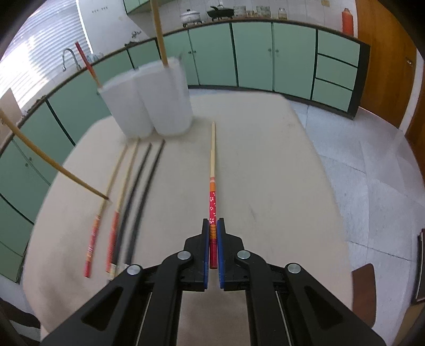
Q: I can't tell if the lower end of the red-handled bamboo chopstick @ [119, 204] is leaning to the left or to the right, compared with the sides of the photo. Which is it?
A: To the left.
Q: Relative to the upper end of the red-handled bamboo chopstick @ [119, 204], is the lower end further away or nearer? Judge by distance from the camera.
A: Nearer.
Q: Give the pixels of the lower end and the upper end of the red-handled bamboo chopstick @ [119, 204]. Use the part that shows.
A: [108, 272] and [140, 139]
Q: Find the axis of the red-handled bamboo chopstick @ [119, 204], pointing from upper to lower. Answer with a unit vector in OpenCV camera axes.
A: x=0.09, y=0.73, z=-0.67
